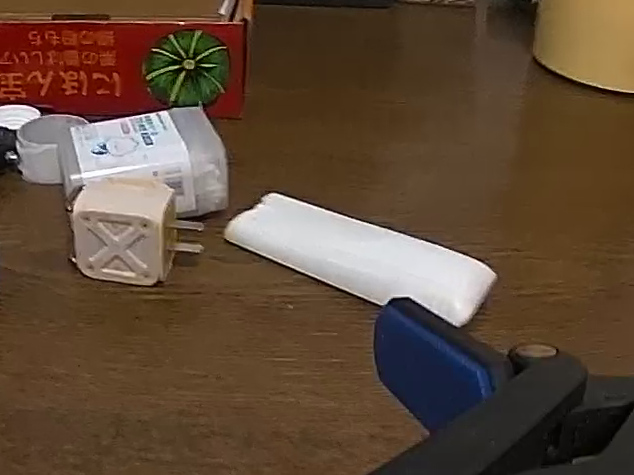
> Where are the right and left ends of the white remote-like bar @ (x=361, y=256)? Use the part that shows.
(x=490, y=300) and (x=231, y=212)
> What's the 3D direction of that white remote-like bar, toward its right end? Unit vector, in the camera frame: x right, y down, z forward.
[0.86, 0.30, -0.42]
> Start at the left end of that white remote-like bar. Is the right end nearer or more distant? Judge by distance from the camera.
nearer
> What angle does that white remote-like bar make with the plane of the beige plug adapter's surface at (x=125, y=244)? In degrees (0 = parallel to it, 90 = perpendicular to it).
28°
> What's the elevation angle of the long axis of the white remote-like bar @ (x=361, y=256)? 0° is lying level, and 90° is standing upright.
3°
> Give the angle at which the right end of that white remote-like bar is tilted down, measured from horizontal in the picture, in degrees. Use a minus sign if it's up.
19
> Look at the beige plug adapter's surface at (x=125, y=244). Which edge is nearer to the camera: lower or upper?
the upper edge
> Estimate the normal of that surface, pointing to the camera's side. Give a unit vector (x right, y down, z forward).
[-0.05, 0.52, -0.85]
